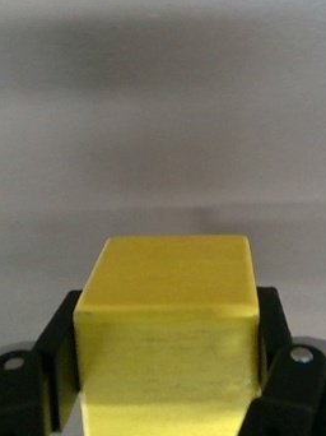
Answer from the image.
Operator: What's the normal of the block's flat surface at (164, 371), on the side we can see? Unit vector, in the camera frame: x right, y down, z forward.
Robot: (-0.10, 0.34, -0.93)
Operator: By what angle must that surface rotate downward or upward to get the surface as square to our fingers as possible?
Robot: turn it upward by 4 degrees
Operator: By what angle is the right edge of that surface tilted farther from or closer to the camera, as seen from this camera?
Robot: closer to the camera by 6 degrees
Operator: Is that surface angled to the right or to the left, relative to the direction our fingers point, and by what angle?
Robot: to the left by 2 degrees
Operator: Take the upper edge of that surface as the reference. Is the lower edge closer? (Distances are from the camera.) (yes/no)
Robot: no
